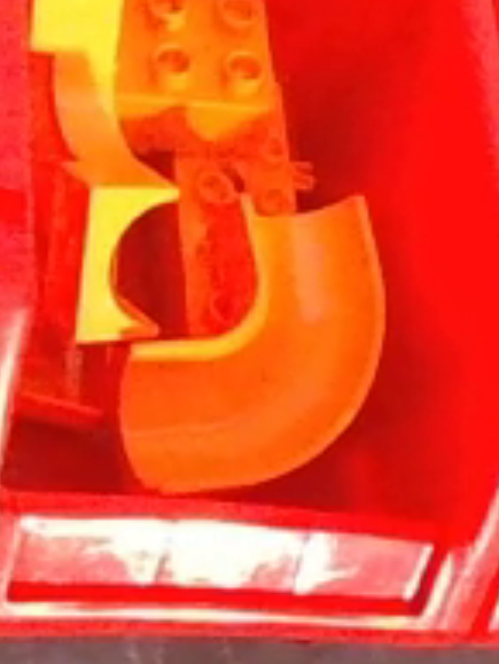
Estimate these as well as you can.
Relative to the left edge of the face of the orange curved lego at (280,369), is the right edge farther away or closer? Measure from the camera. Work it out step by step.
Normal (right, down, forward): [0.24, -0.42, -0.87]
Result: Farther away.
